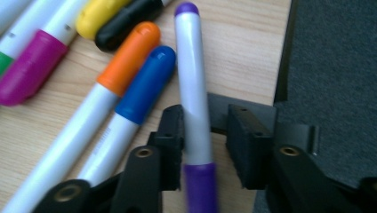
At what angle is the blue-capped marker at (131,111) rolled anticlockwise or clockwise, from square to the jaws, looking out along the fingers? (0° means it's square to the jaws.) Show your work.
Ends: upper (168,46); lower (89,185)
Axis, lower to upper (right, down, forward): [0.46, -0.88, 0.15]
Fingers: [-0.01, -0.31, 0.95]
Result: 30° clockwise
